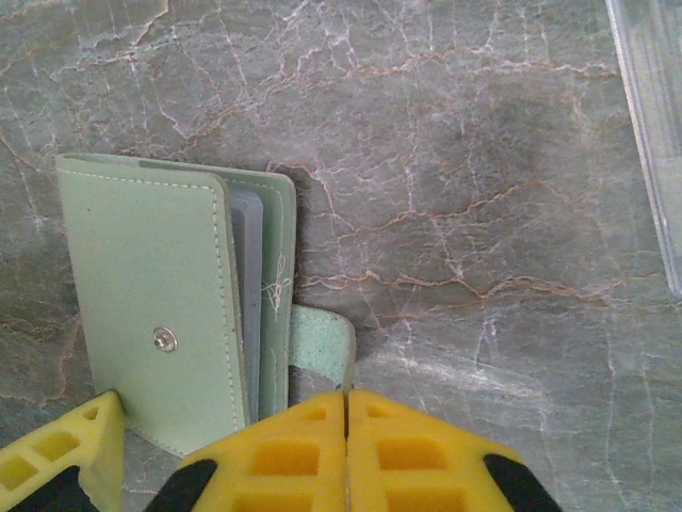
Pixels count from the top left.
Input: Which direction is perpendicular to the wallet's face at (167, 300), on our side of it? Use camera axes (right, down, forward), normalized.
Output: x=-0.41, y=0.31, z=-0.86
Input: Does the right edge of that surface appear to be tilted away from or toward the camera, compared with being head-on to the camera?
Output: toward the camera
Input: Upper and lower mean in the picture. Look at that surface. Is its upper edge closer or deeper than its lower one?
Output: closer
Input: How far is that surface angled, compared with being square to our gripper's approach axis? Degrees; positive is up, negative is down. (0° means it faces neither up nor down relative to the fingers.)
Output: 7
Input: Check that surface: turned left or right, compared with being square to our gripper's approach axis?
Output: left
